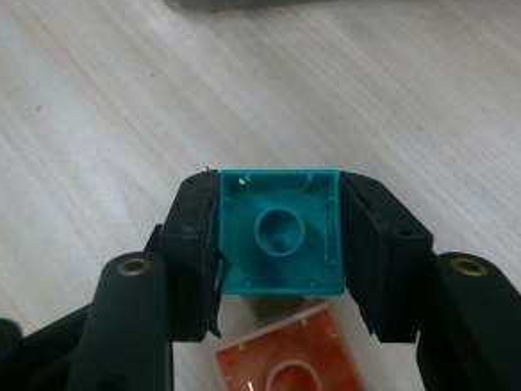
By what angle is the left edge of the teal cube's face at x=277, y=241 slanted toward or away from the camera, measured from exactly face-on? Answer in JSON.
{"direction": "toward", "degrees": 4}
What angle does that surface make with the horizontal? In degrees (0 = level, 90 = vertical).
5°
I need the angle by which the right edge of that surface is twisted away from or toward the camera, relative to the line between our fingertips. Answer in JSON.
{"direction": "toward", "degrees": 1}
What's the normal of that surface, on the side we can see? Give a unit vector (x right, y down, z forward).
(0.03, -0.24, -0.97)
